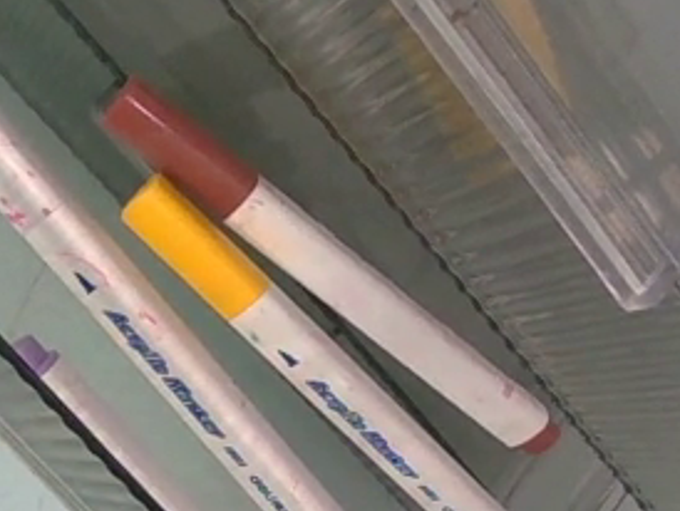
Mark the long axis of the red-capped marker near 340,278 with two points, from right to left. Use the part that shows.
551,446 and 112,95
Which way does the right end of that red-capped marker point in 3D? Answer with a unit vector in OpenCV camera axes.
(0.75, 0.60, 0.27)
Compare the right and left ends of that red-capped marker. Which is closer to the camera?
Left
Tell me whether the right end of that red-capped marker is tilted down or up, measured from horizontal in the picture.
Down
